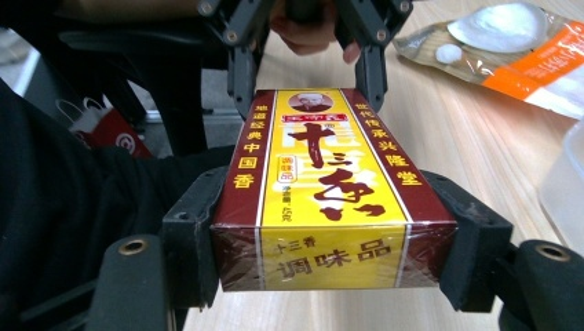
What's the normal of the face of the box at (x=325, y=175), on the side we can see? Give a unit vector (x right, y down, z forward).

[-0.01, -0.84, -0.55]

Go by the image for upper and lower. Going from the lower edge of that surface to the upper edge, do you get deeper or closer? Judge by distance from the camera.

deeper

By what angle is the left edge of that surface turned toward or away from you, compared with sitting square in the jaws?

away from me by 1°

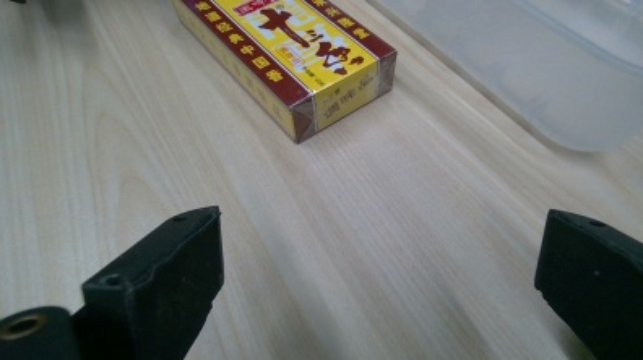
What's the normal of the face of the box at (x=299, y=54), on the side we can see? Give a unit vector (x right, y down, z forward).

[-0.05, -0.54, -0.84]

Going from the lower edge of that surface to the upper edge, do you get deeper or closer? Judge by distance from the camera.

deeper

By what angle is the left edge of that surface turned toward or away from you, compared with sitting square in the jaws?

0°

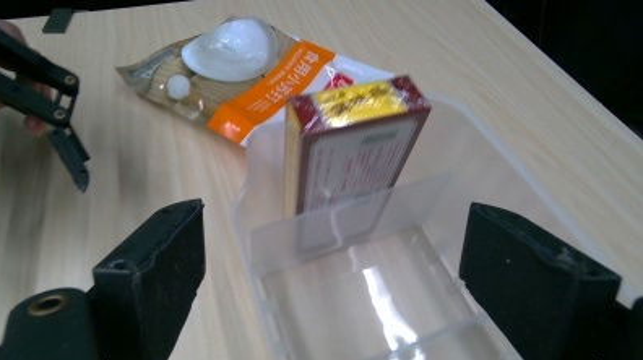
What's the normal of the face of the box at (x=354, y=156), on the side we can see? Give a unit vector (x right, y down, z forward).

[0.34, 0.78, -0.52]

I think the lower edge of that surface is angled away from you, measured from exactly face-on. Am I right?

yes

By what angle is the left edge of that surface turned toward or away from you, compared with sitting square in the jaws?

toward me by 18°

